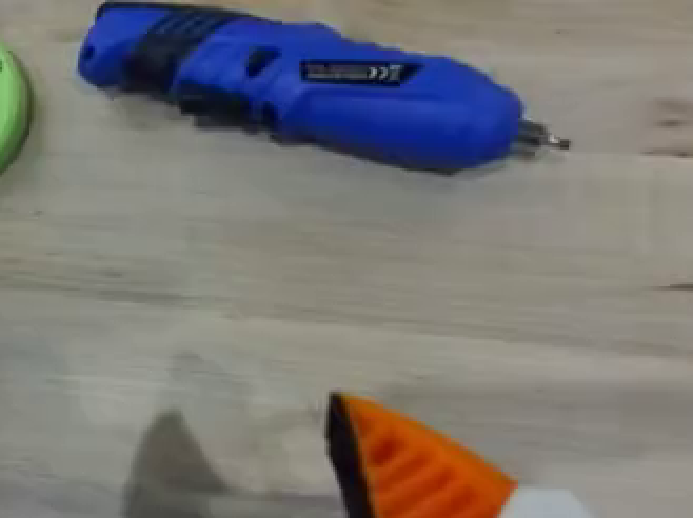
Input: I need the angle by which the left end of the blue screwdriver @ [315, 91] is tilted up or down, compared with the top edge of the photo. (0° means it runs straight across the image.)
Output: Up by 12°.
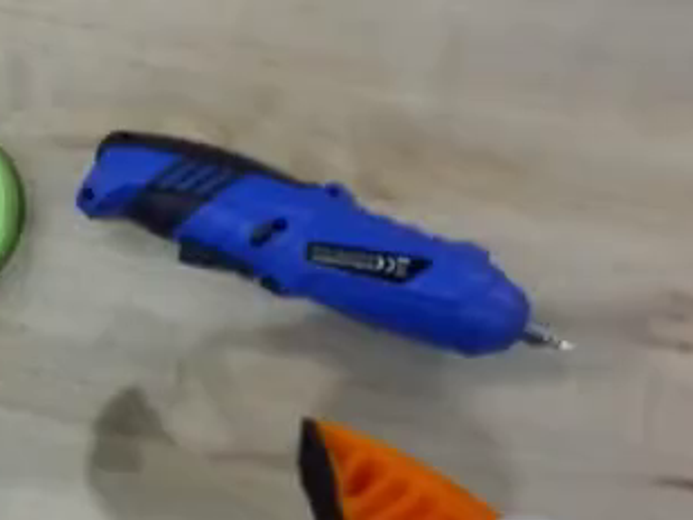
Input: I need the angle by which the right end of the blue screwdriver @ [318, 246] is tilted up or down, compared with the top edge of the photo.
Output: Down by 22°.
